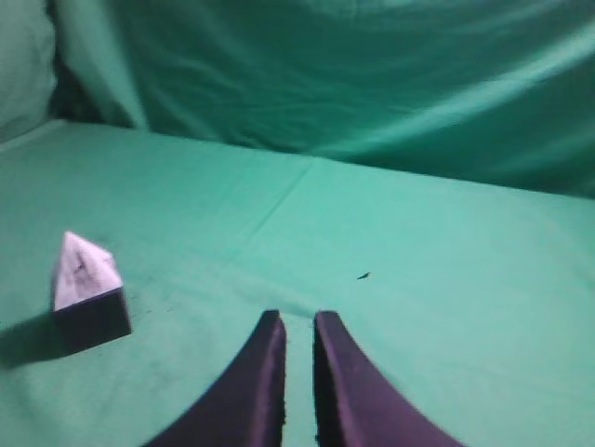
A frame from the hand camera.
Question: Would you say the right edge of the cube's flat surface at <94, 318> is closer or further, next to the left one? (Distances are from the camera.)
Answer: further

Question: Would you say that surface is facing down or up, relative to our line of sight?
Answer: down

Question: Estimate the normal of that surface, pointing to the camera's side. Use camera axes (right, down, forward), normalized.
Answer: x=0.45, y=0.51, z=-0.73

